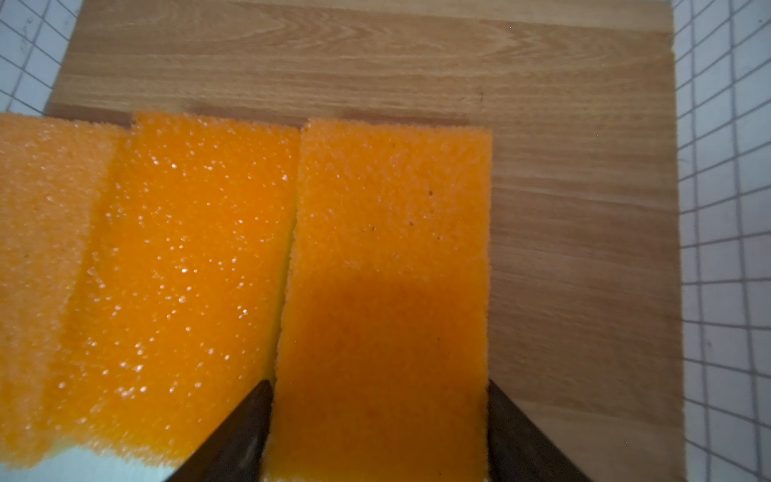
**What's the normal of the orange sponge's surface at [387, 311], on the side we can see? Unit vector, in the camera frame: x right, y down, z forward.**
[0.01, -0.16, -0.99]

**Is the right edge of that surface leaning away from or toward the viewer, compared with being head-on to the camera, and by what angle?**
Away from the viewer by 1 degree.

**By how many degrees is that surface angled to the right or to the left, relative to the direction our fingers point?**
To the left by 3 degrees.

